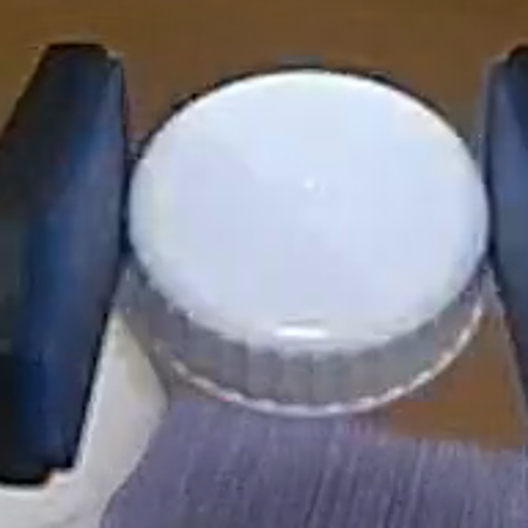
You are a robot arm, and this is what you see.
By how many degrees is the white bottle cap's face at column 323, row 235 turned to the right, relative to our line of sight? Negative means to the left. 3
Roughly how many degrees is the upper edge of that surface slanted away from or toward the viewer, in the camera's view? 24 degrees away
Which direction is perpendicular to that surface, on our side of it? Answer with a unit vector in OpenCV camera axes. (0.03, -0.40, -0.92)
